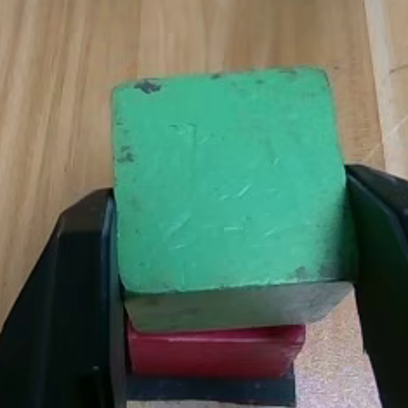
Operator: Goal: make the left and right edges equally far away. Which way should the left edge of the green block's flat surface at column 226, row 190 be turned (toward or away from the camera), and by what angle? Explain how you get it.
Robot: Normal (right, down, forward): (0.02, -0.32, -0.95)
Result: turn it 3 degrees away from the camera
